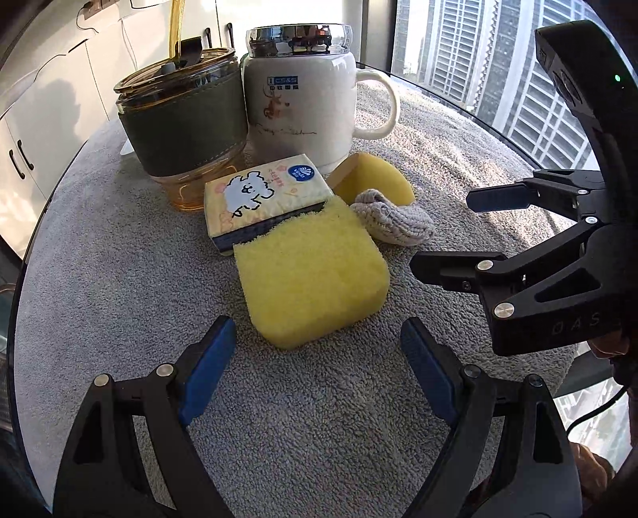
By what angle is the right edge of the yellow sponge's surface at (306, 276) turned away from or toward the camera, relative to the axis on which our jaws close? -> toward by 1°
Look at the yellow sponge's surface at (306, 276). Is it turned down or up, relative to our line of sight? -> up
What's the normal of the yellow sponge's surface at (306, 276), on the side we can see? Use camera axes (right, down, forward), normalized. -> [0.01, -0.56, -0.83]
